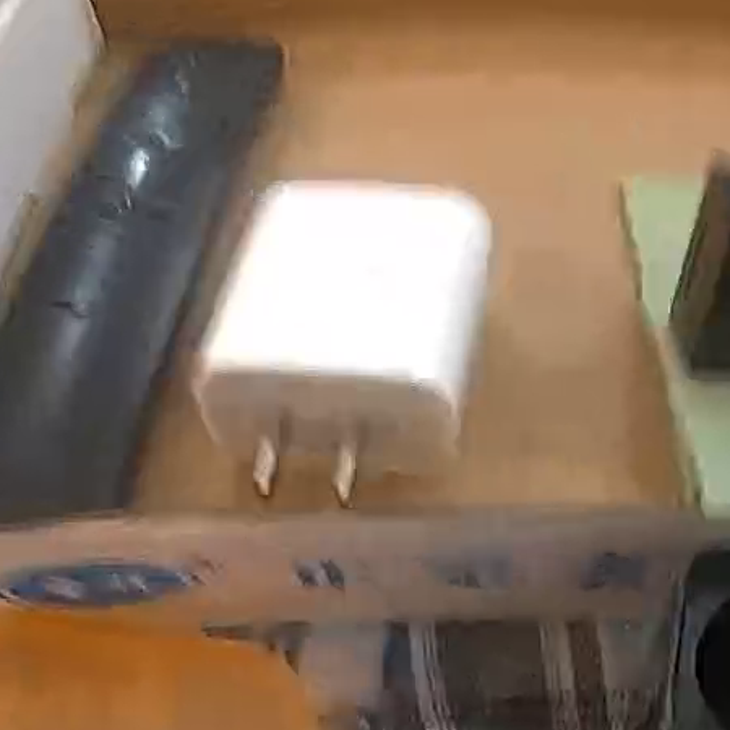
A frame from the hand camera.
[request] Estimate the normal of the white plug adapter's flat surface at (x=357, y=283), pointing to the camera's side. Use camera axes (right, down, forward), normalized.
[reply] [-0.07, -0.63, -0.77]
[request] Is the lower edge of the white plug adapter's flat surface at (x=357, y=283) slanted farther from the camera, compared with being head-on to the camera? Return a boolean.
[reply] False
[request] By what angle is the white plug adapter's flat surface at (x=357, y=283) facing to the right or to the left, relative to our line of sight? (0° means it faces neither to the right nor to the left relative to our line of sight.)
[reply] 6° left.
